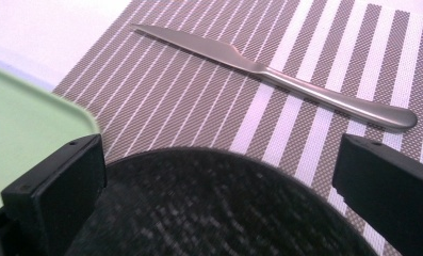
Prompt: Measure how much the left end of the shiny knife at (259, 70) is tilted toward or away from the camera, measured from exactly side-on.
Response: away from the camera by 10 deg

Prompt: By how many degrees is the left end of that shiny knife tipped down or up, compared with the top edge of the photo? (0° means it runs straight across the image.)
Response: up by 22 deg

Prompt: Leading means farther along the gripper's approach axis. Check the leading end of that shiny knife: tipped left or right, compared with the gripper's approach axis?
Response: left

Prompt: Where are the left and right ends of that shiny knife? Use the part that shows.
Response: (132, 20) and (411, 130)

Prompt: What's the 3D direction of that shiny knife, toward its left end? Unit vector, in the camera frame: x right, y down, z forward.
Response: (-0.87, -0.44, 0.21)

